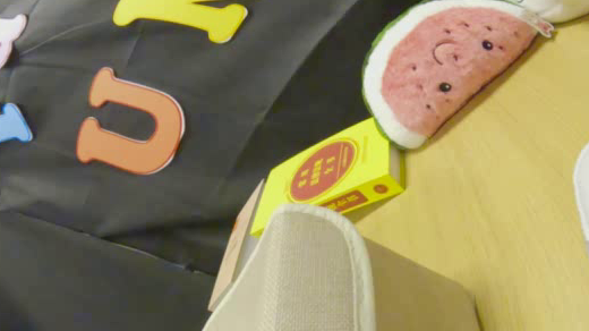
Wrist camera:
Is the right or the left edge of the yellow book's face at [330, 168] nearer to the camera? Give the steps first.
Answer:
Normal (right, down, forward): x=-0.71, y=-0.58, z=-0.41
Result: right
